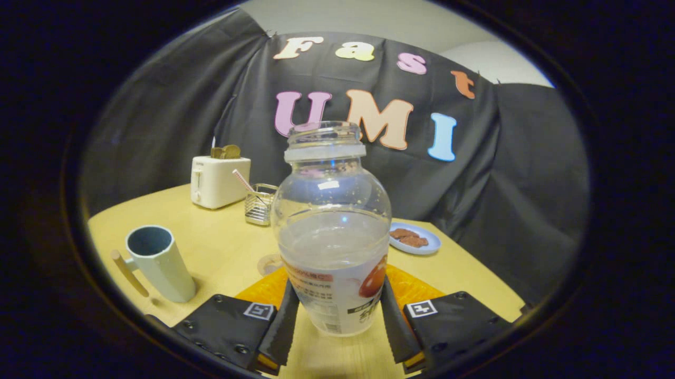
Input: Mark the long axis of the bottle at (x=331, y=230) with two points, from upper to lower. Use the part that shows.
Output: (x=320, y=121) and (x=347, y=336)
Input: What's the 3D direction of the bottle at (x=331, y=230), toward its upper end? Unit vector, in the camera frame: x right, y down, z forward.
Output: [-0.09, -1.00, 0.00]
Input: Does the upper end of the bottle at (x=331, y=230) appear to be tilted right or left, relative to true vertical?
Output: Left.
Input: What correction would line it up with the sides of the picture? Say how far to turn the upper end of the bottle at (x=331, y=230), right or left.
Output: Turn it 7° right.
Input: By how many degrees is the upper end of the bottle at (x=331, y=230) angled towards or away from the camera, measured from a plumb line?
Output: 9° away from the camera.
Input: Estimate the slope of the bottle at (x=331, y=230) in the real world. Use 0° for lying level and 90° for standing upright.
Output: 70°.
